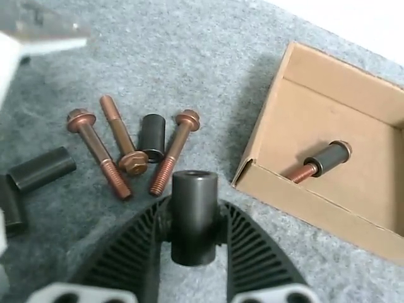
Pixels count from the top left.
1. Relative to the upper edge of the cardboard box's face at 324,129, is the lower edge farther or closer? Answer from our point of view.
closer
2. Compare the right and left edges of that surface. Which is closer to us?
the left edge
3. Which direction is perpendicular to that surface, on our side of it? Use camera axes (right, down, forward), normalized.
(0.20, -0.55, -0.81)
